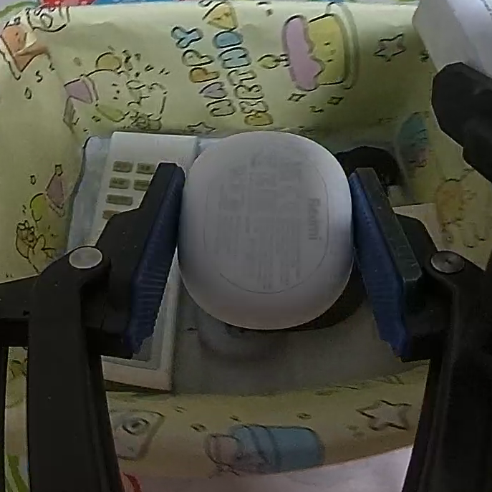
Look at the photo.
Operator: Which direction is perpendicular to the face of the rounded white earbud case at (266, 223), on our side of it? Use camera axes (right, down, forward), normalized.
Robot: (-0.05, -0.22, -0.97)
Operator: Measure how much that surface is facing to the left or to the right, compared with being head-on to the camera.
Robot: To the left by 1 degree
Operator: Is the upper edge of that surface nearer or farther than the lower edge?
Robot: Farther
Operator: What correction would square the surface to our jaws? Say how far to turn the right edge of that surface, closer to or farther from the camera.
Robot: Turn it farther from the camera by 2 degrees
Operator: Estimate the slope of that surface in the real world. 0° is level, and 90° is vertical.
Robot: 5 degrees
